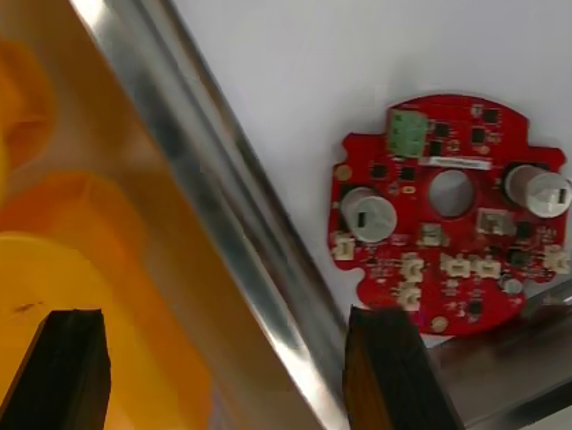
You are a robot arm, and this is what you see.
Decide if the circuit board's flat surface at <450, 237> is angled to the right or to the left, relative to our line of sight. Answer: right
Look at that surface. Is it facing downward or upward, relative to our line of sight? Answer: down
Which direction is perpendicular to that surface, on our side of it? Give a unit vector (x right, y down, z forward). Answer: [0.12, 0.25, -0.96]
